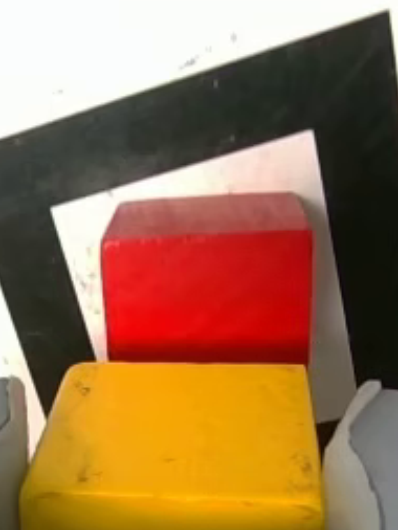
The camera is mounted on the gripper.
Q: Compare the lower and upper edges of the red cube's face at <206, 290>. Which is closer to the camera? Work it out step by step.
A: Normal (right, down, forward): (-0.02, 0.14, -0.99)
Result: The upper edge.
